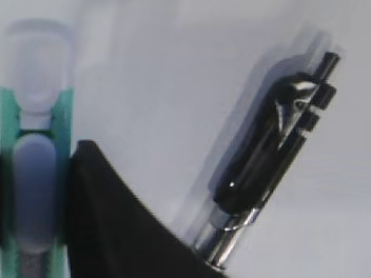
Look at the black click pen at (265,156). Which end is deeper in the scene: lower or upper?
lower
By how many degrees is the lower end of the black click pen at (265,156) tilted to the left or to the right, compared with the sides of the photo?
left by 30 deg
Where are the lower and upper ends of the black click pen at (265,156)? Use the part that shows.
(205,261) and (326,49)
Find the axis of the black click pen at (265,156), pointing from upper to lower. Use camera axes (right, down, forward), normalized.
[-0.47, 0.86, 0.19]
